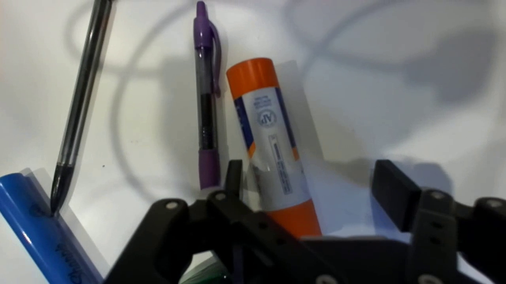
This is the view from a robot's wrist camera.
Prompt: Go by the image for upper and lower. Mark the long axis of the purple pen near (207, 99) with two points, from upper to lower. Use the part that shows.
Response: (206, 1) and (208, 188)

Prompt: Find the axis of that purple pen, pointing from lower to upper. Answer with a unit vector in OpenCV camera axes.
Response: (-0.02, -1.00, 0.09)

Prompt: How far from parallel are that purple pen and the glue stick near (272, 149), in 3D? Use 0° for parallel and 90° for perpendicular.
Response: 14°.

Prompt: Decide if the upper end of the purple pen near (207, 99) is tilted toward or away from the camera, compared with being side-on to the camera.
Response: Away from the camera.

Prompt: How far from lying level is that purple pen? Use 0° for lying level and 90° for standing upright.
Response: 1°.

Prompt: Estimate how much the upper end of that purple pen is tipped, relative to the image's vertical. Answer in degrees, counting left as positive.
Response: 1

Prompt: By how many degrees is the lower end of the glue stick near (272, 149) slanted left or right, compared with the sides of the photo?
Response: 15° right.

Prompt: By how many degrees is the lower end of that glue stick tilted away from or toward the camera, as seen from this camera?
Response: 2° toward the camera.

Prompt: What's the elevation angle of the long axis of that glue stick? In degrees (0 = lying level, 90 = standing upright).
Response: 1°.

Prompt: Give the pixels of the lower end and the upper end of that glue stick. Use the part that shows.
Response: (297, 241) and (248, 60)

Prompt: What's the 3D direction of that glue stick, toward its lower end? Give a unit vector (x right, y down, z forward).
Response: (0.26, 0.96, -0.07)

